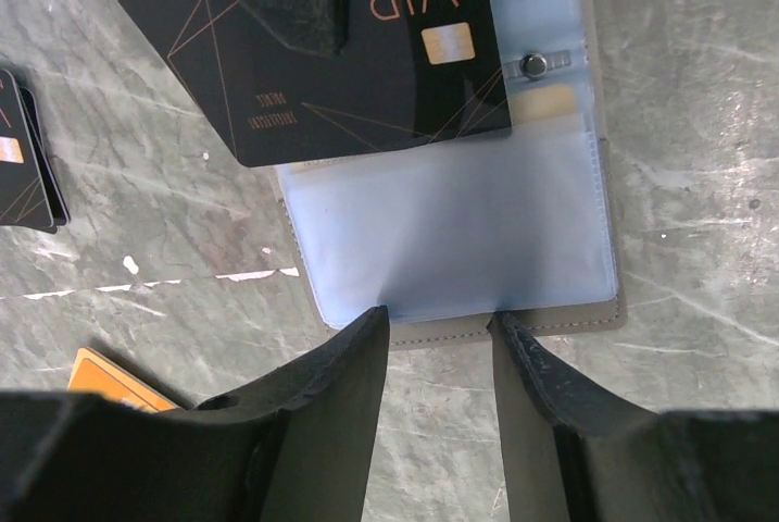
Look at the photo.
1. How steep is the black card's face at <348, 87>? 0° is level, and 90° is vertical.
28°
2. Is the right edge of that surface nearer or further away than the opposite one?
nearer
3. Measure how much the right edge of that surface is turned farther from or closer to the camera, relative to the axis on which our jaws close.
closer to the camera by 5°
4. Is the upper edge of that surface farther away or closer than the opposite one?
closer
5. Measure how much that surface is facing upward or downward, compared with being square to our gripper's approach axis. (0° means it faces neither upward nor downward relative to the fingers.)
upward by 1°
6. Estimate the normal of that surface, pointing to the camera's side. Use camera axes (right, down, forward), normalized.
x=-0.19, y=0.75, z=-0.63
